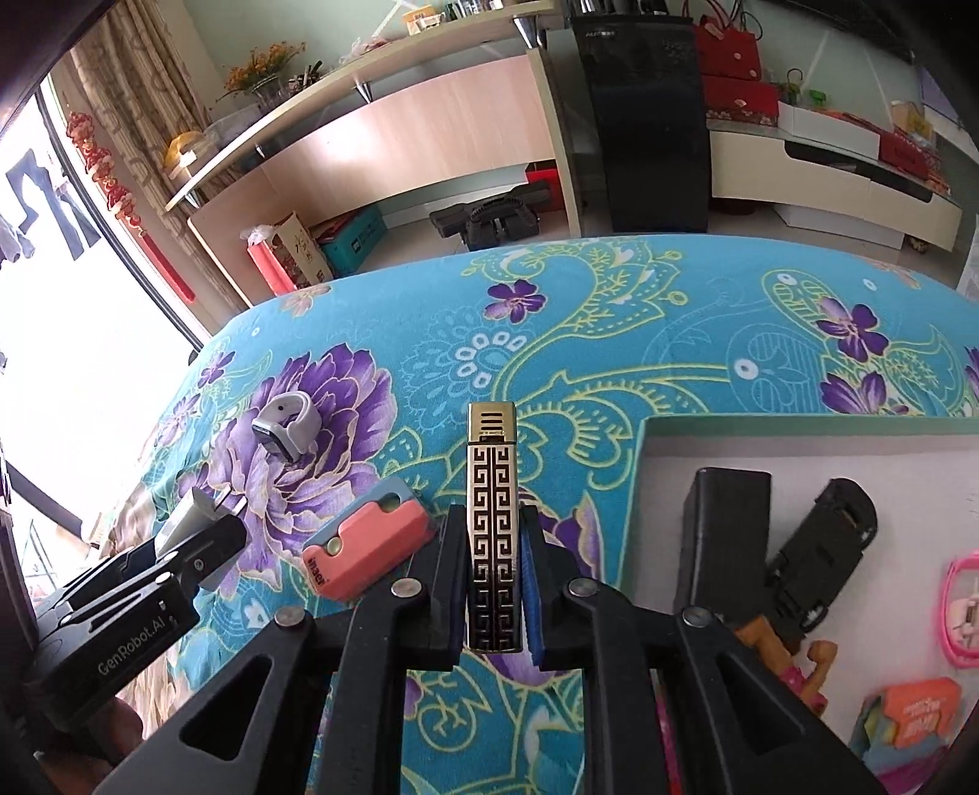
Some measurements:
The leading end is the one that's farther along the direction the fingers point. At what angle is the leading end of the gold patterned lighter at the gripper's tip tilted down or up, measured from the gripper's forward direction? 51° up
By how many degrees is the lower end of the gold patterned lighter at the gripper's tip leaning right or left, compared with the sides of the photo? 2° right
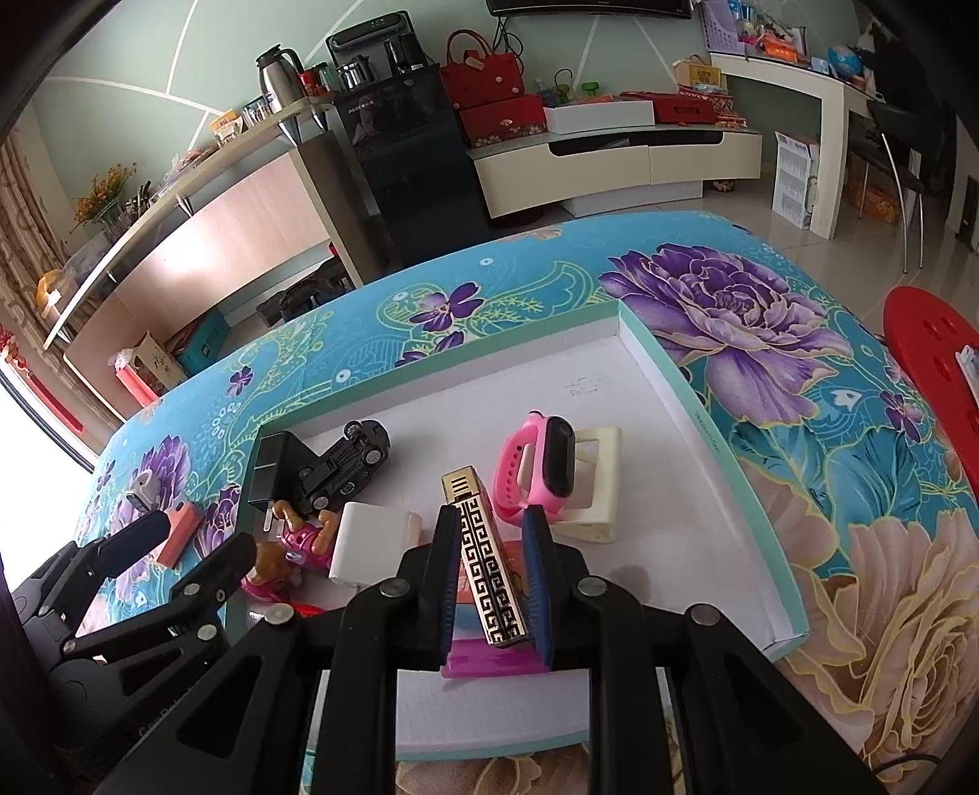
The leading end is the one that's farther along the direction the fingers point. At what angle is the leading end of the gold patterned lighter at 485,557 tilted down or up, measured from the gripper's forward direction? 35° up
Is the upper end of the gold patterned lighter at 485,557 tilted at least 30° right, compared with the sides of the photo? no
